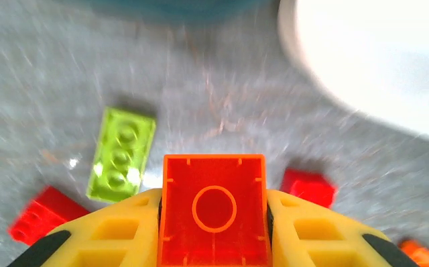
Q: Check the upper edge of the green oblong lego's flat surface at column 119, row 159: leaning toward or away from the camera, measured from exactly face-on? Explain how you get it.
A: Normal (right, down, forward): x=0.07, y=0.33, z=-0.94
Result: Toward
